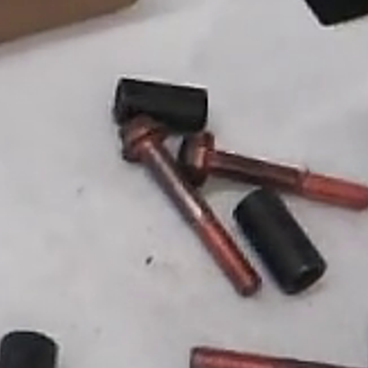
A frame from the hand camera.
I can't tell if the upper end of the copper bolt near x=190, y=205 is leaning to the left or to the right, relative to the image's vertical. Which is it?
left
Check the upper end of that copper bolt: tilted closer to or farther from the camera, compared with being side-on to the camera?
farther
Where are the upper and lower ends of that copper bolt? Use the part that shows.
x=127, y=122 and x=255, y=291
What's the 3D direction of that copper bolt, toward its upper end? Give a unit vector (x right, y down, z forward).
[-0.57, -0.74, 0.36]
